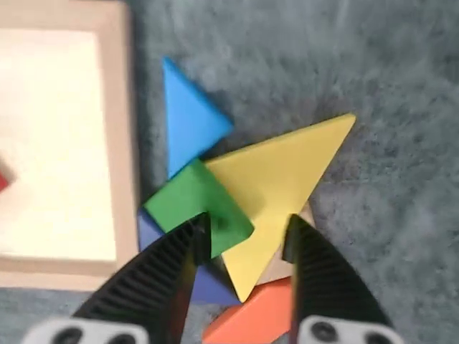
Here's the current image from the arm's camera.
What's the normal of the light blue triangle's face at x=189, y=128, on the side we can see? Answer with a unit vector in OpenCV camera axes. x=-0.06, y=0.39, z=-0.92
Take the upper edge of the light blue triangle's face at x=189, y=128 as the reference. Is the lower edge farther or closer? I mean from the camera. farther
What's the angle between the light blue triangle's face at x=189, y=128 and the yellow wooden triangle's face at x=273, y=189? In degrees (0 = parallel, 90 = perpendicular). 3°
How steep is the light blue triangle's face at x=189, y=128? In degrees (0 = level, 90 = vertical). 4°
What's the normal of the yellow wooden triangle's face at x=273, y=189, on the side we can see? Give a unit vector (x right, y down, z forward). x=-0.04, y=0.35, z=-0.93
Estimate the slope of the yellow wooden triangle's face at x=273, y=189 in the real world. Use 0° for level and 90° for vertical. 1°
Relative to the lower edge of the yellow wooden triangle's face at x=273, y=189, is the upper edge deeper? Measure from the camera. nope
